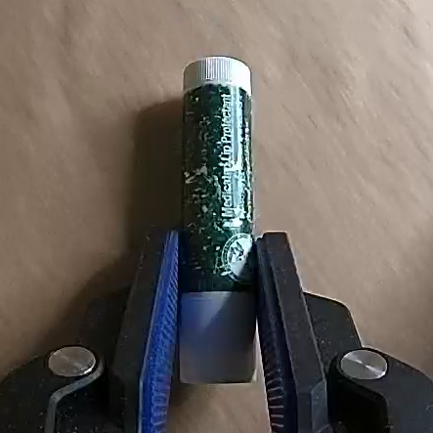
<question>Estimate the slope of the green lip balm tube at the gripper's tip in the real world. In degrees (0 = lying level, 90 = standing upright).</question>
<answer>8°</answer>
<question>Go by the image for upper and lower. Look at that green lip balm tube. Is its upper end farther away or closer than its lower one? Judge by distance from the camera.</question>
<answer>farther away</answer>
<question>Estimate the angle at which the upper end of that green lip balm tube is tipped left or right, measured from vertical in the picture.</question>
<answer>left by 1°</answer>
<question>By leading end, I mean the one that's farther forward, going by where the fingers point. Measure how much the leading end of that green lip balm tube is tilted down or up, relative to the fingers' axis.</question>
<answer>up by 42°</answer>
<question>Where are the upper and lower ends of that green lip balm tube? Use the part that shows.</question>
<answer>(213, 56) and (219, 384)</answer>
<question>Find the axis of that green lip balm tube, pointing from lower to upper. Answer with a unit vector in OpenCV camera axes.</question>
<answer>[-0.02, -0.93, 0.36]</answer>
